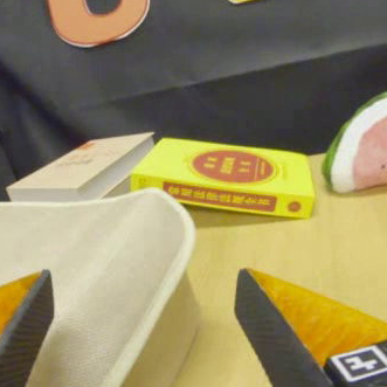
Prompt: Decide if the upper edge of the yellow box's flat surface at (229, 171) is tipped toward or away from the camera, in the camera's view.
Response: Away

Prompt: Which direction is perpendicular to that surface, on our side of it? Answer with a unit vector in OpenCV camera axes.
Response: [0.04, -0.83, -0.55]

